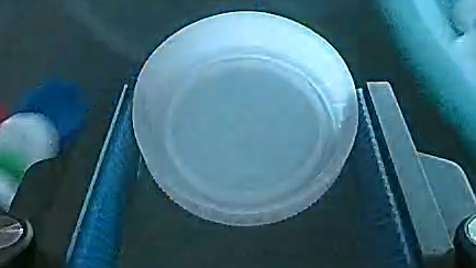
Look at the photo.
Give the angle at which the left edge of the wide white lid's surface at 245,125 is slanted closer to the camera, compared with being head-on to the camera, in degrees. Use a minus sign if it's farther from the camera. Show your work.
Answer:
Normal (right, down, forward): (0.03, -0.18, -0.98)
Result: 2
